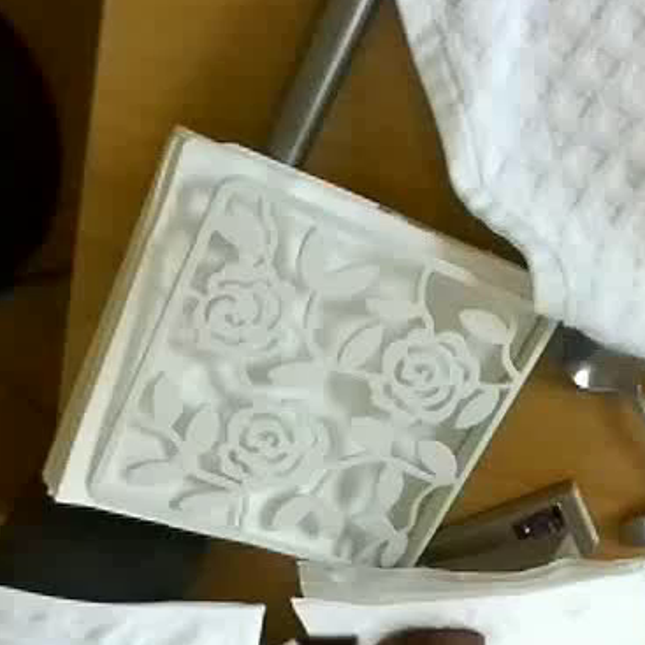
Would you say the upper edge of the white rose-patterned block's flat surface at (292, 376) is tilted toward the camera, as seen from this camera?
Yes
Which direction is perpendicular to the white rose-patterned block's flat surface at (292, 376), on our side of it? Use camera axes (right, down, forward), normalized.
[0.10, 0.46, -0.88]
